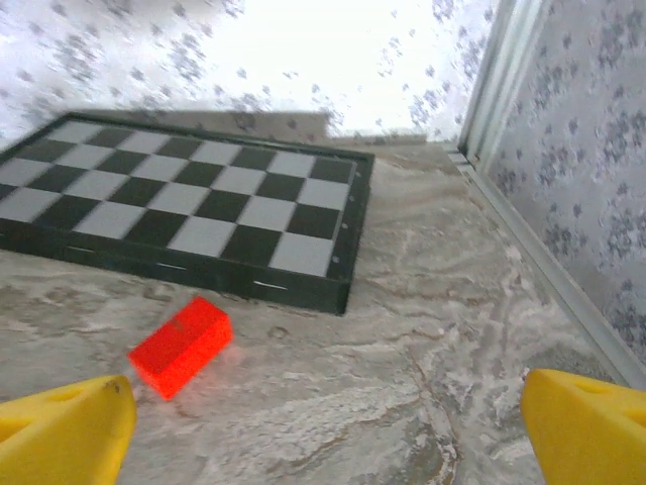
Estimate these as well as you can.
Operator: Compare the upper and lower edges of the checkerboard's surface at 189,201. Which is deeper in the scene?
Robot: Upper
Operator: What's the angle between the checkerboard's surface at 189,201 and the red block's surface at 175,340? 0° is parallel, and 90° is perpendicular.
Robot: 1 degree
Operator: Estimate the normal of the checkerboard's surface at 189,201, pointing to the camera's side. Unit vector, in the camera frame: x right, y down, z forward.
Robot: (0.05, -0.73, -0.68)
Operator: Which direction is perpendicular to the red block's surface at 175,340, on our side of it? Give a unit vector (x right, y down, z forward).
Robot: (0.05, -0.72, -0.69)
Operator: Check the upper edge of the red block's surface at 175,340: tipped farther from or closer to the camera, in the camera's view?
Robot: Farther
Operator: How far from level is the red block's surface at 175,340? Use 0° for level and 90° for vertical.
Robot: 1 degree
